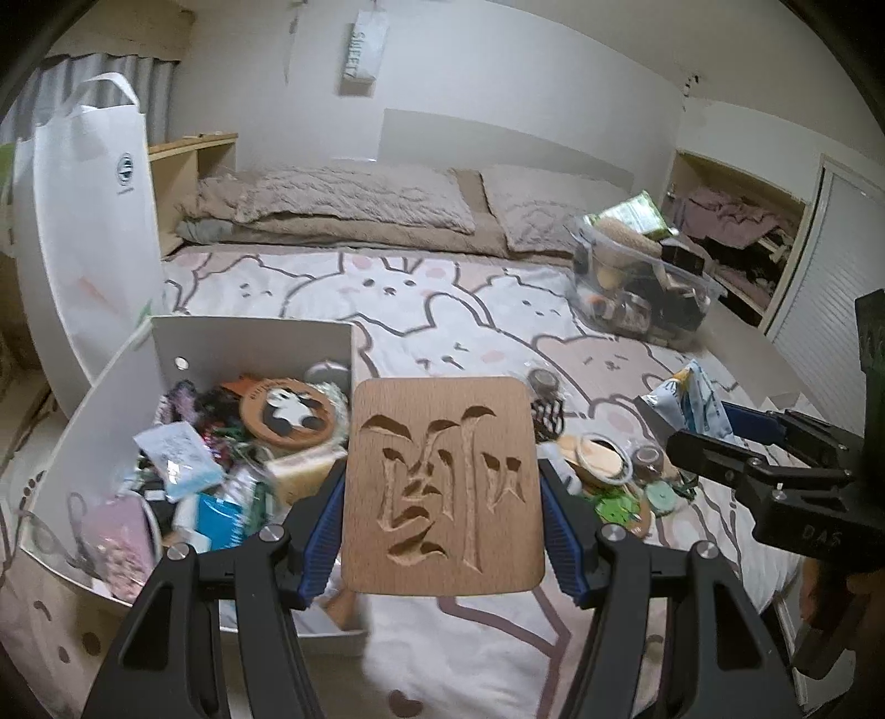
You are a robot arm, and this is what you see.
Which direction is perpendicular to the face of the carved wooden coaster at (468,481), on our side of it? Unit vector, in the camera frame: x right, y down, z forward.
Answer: [0.01, -0.52, -0.86]
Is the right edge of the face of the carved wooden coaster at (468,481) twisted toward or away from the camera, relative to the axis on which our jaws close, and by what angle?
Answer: Toward the camera by 1 degree
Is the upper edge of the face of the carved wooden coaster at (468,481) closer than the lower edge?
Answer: Nope
